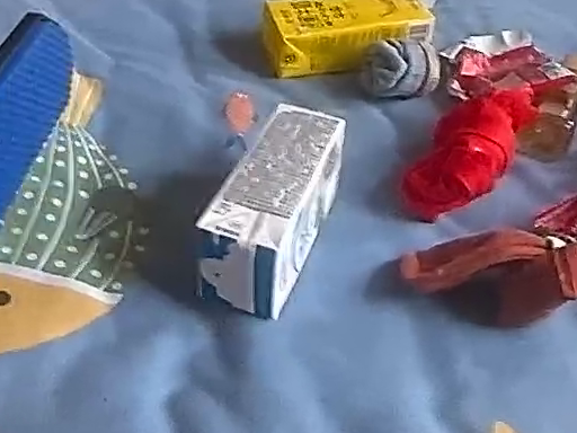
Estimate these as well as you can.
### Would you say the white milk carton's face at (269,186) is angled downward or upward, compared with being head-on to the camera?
Upward.

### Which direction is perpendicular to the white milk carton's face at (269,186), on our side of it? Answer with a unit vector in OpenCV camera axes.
[0.05, -0.73, -0.68]

